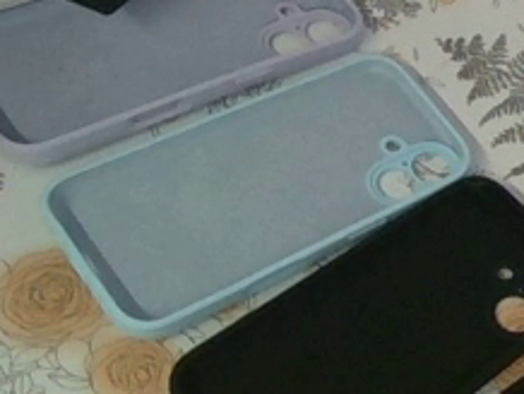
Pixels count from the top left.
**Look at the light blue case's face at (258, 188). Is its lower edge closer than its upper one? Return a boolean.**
True

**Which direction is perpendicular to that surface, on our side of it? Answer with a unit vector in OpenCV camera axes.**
x=-0.04, y=-0.54, z=-0.84

